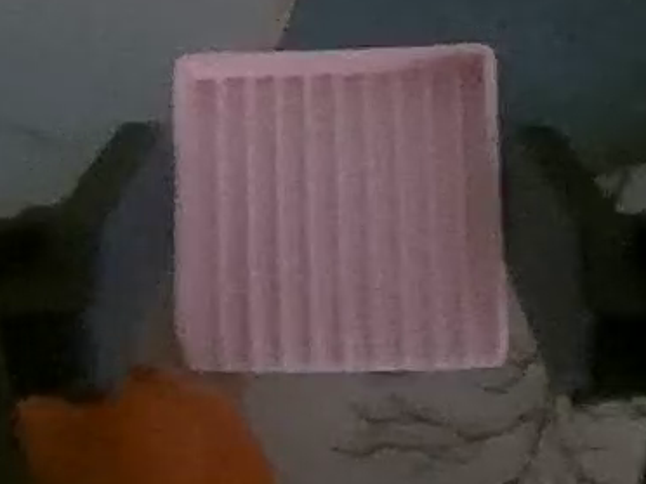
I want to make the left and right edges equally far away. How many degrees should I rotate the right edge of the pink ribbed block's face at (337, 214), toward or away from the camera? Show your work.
Normal (right, down, forward): (-0.11, -0.11, -0.99)
Result: Turn it 6° away from the camera

